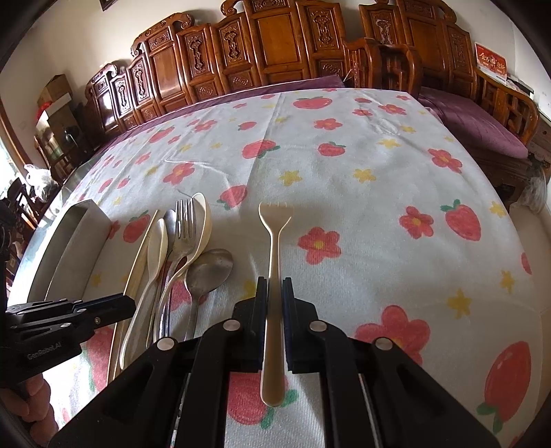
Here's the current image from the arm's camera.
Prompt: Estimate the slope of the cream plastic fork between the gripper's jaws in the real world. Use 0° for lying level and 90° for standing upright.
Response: 11°

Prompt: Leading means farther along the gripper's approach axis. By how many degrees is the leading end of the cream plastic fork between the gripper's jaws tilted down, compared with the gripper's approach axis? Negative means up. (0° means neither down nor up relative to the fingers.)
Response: -27

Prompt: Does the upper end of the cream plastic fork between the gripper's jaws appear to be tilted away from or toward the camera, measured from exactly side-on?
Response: Away from the camera

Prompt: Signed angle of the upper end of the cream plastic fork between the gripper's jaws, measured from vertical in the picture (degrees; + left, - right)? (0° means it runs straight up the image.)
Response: 0

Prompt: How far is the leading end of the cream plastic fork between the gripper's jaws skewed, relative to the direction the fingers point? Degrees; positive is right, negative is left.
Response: 0

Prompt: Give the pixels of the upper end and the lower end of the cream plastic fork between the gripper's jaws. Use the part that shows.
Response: column 274, row 202 and column 274, row 406

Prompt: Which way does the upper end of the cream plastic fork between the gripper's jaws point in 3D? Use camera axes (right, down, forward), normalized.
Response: (0.00, -0.64, 0.77)

